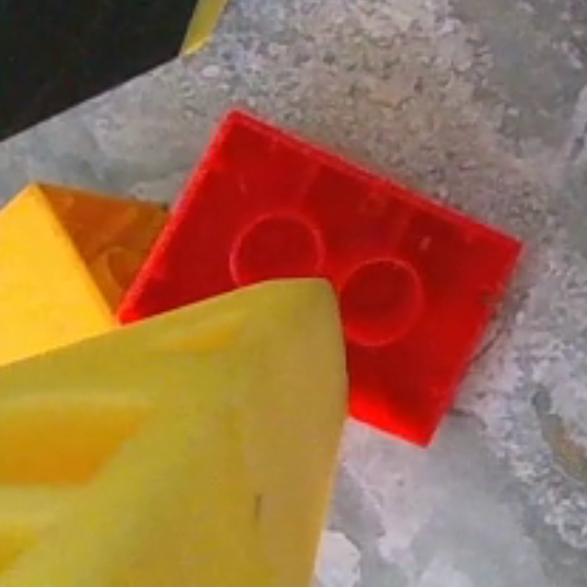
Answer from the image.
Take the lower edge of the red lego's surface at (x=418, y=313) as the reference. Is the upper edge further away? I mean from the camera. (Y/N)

N

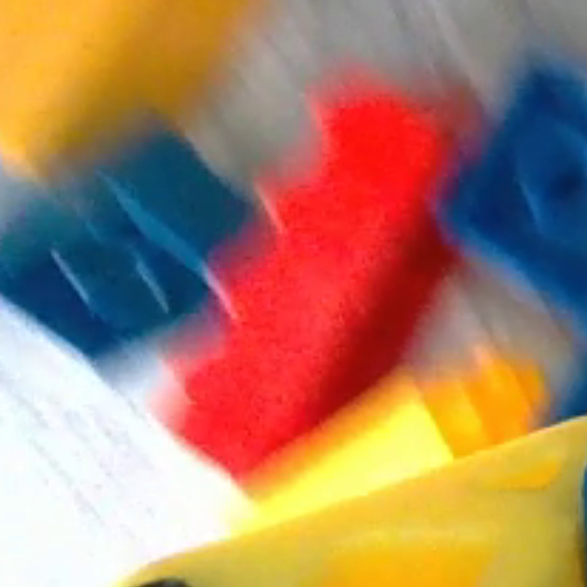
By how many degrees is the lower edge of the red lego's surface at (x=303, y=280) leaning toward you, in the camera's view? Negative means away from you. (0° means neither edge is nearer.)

-6

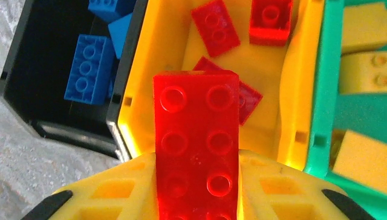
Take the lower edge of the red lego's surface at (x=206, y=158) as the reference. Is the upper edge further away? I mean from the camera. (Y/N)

N

